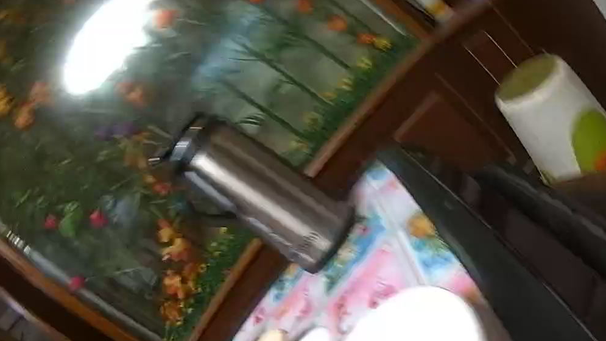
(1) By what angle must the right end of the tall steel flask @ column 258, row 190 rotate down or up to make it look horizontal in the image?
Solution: turn it 35 degrees up
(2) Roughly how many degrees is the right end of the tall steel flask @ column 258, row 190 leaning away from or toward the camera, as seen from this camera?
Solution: 6 degrees away from the camera
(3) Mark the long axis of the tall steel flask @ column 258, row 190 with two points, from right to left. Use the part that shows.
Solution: column 338, row 247 and column 178, row 134
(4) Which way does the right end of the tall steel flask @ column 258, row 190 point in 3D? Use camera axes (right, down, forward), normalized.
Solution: [0.78, 0.60, 0.16]
